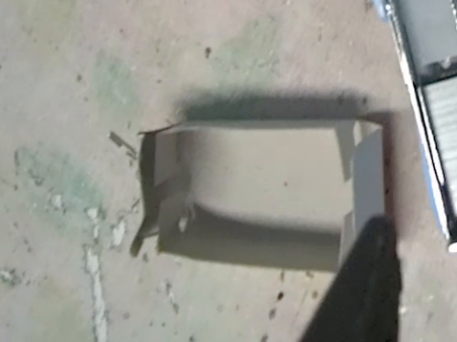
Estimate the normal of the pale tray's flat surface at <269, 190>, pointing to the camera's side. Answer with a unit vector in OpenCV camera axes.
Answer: [-0.57, 0.26, -0.77]
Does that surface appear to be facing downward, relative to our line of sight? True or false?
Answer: True
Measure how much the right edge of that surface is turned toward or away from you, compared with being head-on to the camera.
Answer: 34° toward me
